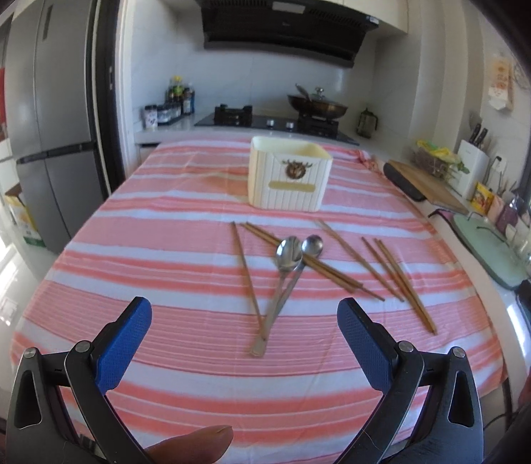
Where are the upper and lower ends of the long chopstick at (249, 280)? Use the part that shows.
(233, 221) and (265, 339)

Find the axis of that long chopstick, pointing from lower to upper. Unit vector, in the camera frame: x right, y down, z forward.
x=-0.27, y=-0.61, z=0.75

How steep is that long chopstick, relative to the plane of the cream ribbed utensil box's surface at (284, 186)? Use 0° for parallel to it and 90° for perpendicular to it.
79 deg.

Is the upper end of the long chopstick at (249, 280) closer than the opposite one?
No.

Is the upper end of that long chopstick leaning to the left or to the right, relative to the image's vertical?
To the left.

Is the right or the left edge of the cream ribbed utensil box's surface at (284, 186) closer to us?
The left edge.

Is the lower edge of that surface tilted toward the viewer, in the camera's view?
No.

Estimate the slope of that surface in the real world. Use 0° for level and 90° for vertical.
90 deg.

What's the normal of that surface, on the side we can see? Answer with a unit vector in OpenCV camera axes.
x=0.08, y=0.62, z=-0.78

